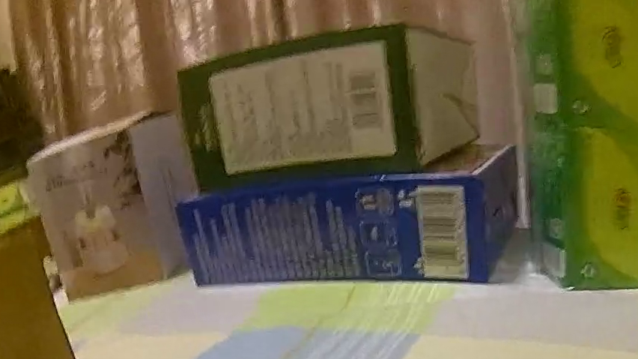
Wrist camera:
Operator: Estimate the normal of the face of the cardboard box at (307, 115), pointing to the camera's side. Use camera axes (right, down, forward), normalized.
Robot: [-0.40, 0.21, -0.89]
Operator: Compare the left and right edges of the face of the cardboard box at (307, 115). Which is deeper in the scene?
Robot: the left edge
